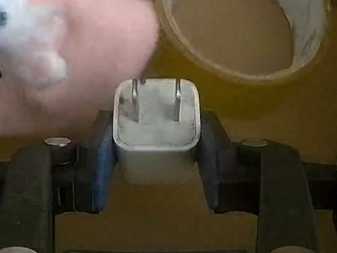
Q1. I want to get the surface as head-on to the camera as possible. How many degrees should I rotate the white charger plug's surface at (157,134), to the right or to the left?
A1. Turn it to the right by 5 deg.

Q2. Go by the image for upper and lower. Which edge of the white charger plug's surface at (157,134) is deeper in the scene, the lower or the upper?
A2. The upper edge.

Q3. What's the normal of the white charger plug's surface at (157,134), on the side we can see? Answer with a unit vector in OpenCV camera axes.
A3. (-0.06, -0.54, -0.84)

